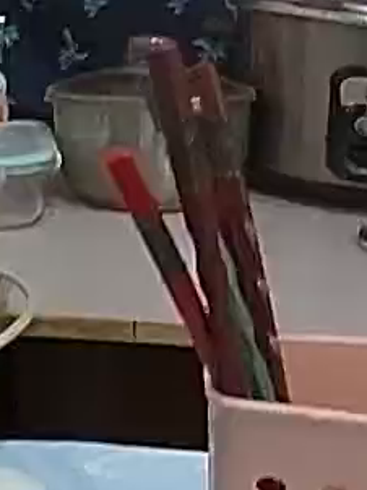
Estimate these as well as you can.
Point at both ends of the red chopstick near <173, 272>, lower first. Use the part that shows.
<229, 400> and <113, 146>
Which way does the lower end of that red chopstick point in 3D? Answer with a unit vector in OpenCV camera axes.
(0.35, 0.83, 0.44)
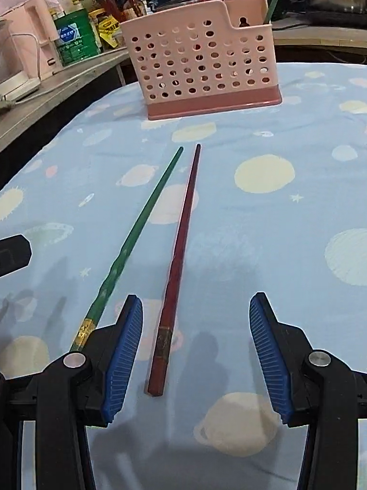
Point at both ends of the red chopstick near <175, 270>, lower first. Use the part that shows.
<154, 396> and <199, 144>
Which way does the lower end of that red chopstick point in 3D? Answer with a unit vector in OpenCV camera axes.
(-0.13, 0.74, -0.66)
